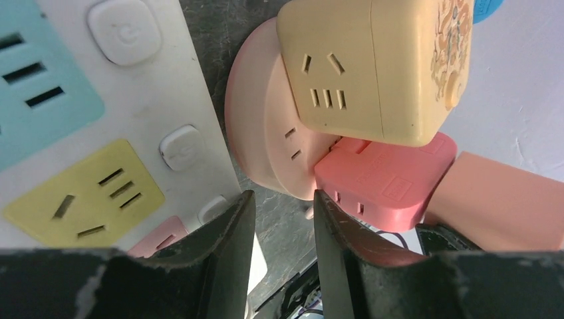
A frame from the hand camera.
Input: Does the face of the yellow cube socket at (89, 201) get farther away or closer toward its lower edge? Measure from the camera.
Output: Farther away.
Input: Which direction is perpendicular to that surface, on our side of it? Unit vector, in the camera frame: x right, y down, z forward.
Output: x=0.73, y=0.44, z=-0.52
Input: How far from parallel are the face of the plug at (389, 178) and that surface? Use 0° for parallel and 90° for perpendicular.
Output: 81 degrees.
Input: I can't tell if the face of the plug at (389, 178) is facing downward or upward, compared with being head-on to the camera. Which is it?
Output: Upward.
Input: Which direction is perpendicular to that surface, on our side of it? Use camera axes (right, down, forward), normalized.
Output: x=-0.28, y=-0.69, z=-0.67
